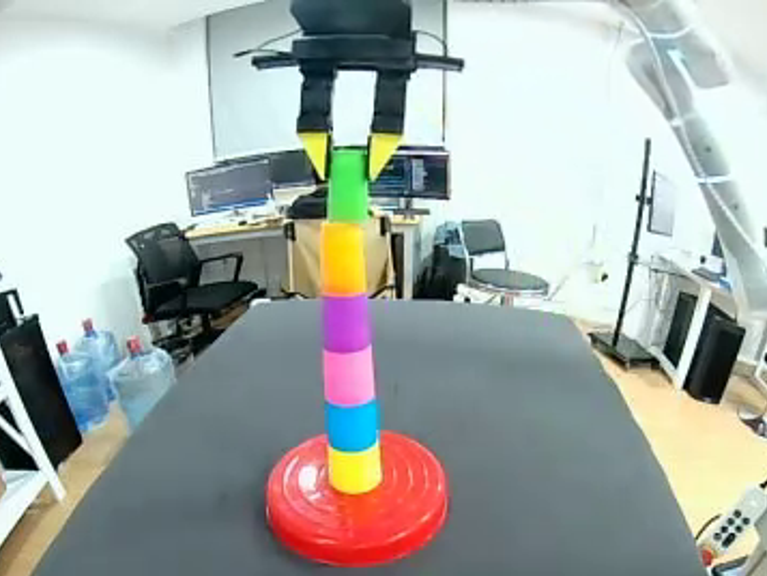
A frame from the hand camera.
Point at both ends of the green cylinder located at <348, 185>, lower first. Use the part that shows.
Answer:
<348, 222> and <348, 148>
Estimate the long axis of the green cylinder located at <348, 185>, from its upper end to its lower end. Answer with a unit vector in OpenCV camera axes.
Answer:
x=-0.02, y=0.96, z=0.27
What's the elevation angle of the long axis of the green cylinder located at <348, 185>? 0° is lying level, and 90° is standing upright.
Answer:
88°
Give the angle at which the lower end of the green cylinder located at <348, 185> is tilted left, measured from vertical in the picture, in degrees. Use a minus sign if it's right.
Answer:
0
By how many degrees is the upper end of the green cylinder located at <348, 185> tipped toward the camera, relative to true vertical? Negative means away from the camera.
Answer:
0
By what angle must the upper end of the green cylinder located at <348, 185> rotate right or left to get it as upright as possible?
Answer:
turn it 2° left
